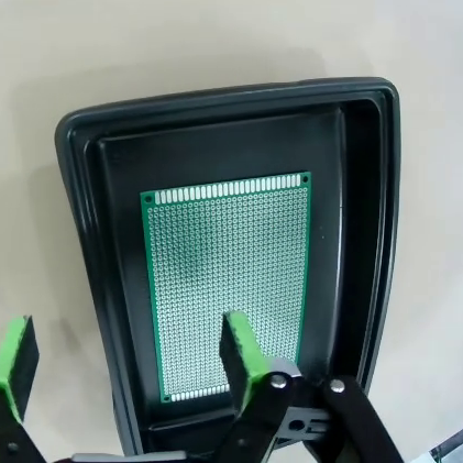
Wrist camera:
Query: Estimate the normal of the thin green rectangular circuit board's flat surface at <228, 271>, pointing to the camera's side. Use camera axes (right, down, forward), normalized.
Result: x=0.32, y=0.34, z=-0.88
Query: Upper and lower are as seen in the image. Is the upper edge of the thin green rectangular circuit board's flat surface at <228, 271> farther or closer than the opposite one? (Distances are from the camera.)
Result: closer
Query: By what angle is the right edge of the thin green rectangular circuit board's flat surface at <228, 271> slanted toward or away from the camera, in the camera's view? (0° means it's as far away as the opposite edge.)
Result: 20° away from the camera
